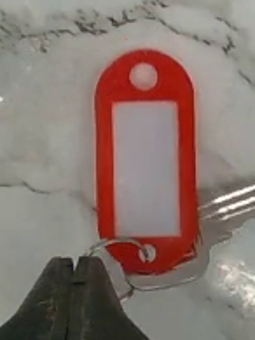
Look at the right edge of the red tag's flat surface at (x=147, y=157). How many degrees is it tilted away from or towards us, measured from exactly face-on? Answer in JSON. {"direction": "towards", "degrees": 1}
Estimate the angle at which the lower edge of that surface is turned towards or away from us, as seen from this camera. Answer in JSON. {"direction": "away", "degrees": 5}
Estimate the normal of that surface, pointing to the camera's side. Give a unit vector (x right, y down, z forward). [-0.04, 0.10, -0.99]
